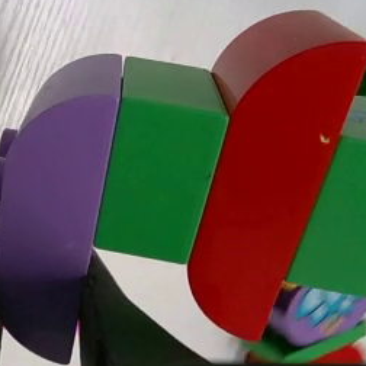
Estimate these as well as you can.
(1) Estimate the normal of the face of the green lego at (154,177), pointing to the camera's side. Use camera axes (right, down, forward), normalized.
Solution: x=-0.01, y=0.37, z=-0.93
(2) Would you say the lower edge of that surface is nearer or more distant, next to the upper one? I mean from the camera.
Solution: More distant
